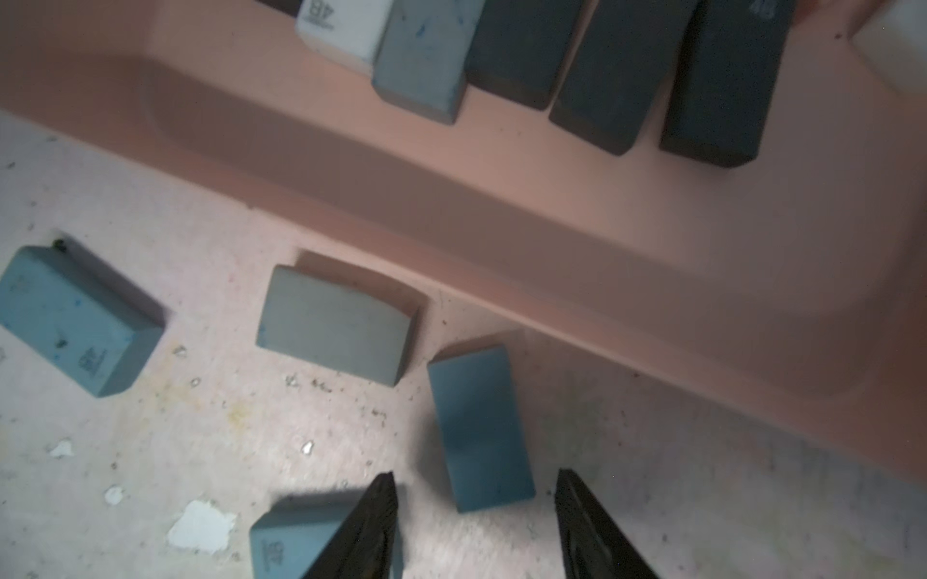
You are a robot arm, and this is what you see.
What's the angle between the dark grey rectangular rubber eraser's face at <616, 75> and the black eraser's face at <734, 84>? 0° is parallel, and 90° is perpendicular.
2°.
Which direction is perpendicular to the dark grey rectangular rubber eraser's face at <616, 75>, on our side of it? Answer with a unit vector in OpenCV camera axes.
[-0.03, 0.05, -1.00]
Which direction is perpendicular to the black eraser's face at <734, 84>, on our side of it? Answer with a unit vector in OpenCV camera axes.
[-0.01, 0.07, -1.00]
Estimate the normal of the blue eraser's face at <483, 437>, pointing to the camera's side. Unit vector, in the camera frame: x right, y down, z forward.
[-0.05, -0.01, -1.00]
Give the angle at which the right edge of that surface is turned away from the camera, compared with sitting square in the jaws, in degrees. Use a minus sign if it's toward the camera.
-2
